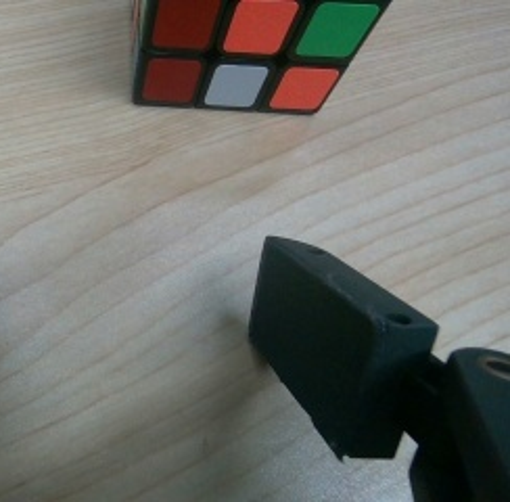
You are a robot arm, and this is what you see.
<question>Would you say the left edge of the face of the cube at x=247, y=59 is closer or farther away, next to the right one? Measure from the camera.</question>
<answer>Closer</answer>
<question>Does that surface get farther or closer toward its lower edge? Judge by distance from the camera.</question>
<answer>Farther</answer>
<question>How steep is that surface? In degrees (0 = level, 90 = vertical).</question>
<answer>88 deg</answer>
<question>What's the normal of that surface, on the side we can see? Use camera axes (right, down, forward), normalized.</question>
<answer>(0.14, 0.86, -0.49)</answer>
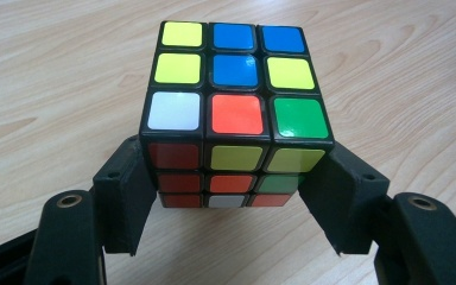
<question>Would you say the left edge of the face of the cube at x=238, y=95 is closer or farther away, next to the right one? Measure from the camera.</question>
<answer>Closer</answer>
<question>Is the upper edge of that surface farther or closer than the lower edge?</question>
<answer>Farther</answer>
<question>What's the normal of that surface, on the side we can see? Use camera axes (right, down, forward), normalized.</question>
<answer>(0.12, -0.47, -0.87)</answer>
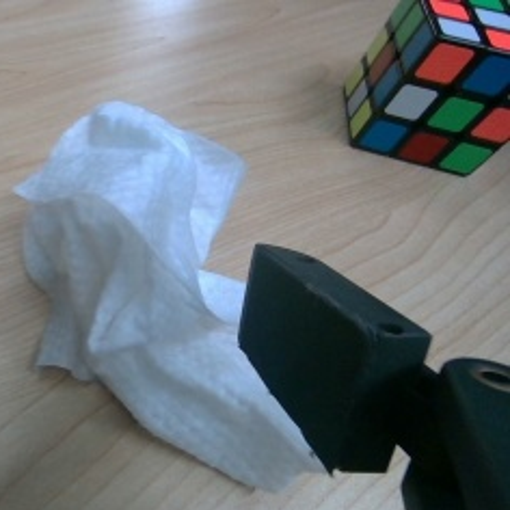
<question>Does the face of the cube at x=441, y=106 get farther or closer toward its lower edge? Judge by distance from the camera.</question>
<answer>Farther</answer>
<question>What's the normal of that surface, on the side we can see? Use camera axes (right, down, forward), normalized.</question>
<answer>(-0.09, 0.75, -0.65)</answer>
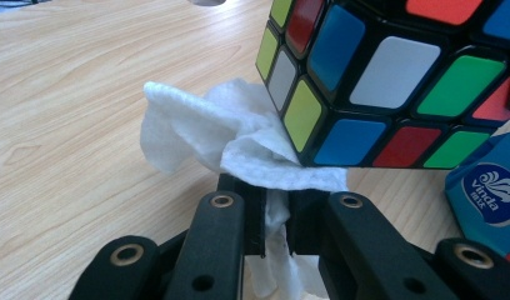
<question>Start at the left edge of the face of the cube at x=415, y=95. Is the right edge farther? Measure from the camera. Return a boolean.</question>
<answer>True</answer>
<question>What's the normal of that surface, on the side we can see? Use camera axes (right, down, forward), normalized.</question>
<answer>(0.19, 0.70, -0.69)</answer>
